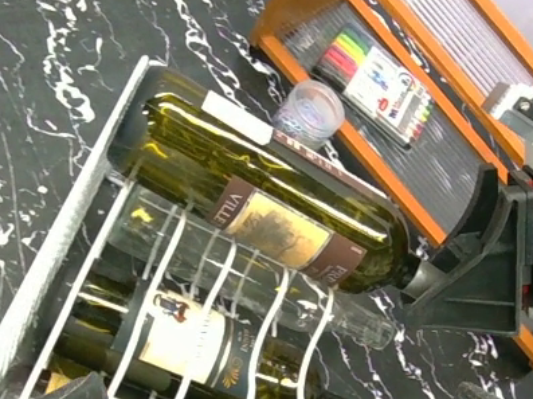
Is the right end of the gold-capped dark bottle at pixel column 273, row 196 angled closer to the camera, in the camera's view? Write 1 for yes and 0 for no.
0
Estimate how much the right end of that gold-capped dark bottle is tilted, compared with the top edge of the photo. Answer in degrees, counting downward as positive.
30
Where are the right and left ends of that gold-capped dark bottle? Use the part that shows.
column 413, row 277 and column 125, row 110
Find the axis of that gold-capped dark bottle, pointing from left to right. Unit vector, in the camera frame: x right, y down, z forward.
(0.85, 0.48, 0.22)
